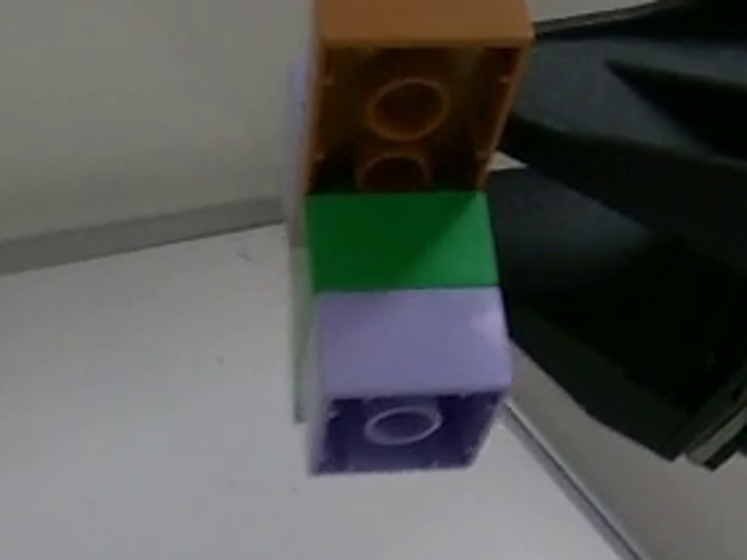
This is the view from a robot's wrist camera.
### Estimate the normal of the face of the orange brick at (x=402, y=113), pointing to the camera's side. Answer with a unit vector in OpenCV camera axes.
(0.10, 0.80, -0.59)

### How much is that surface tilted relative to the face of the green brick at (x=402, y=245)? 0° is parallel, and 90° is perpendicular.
85 degrees

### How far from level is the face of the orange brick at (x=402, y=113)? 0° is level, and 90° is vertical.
77 degrees

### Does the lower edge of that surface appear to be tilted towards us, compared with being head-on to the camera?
no

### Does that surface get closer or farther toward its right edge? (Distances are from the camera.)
farther

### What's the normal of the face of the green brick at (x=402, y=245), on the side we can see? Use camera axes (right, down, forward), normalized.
(0.07, -0.53, -0.84)

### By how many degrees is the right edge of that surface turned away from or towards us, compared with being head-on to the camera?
6 degrees away

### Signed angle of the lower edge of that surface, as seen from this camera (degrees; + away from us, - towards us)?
-34

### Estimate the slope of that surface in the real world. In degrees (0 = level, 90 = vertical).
35 degrees

